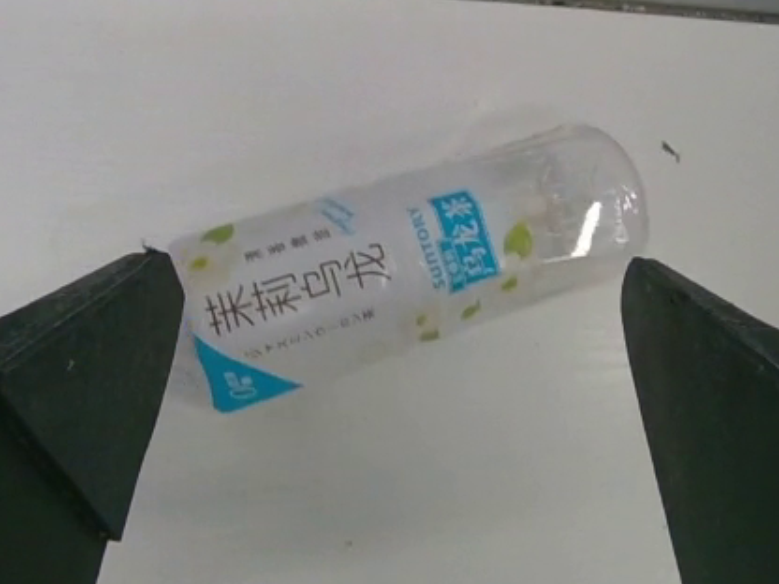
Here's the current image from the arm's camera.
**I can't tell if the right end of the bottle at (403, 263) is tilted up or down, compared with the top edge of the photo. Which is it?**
Up

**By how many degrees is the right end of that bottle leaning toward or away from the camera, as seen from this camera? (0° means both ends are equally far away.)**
Away by 20 degrees

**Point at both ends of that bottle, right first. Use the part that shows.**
(638, 179) and (160, 349)

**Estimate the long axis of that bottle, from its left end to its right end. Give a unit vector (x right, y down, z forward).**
x=0.90, y=-0.33, z=0.29

